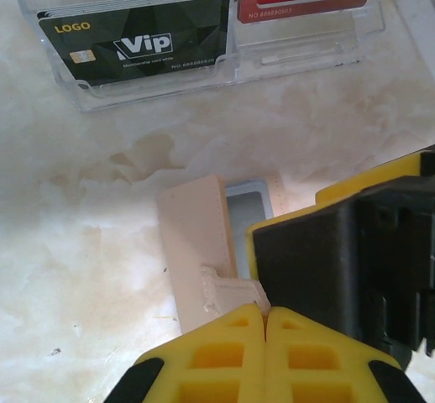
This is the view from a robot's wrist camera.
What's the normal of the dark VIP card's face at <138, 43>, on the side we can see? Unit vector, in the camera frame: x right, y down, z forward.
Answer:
(0.27, 0.94, -0.23)
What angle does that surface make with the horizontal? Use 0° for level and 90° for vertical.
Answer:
77 deg
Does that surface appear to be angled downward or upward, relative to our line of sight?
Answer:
Down
